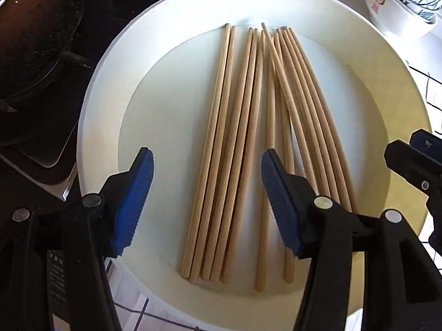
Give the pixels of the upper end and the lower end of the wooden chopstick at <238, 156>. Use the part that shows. <256, 29> and <213, 281>
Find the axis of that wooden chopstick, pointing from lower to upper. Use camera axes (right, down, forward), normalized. x=0.18, y=-0.96, z=0.20
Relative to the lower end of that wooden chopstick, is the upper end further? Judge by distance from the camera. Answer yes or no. yes
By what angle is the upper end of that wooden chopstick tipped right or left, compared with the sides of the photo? right by 10 degrees
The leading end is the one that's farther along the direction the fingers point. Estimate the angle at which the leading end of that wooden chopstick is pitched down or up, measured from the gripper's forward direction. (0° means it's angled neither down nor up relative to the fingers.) up by 46 degrees
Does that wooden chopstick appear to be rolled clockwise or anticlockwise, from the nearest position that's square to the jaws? clockwise
